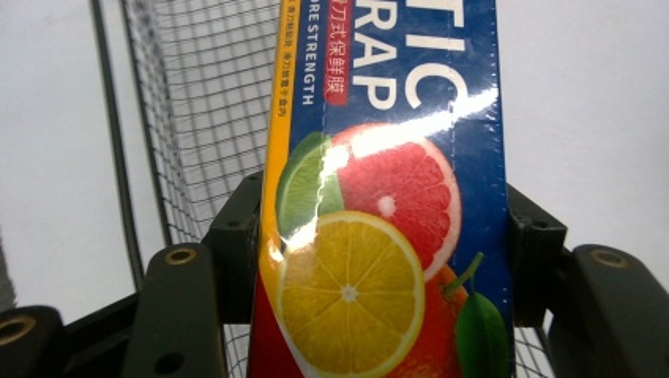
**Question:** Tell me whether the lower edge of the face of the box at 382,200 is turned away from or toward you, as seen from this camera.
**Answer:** toward

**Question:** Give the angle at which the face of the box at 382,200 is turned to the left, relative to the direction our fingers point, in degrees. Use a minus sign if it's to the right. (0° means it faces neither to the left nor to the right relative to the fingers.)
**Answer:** -1

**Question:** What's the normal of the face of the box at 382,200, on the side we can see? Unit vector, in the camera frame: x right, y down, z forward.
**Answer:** (0.02, -0.22, -0.97)

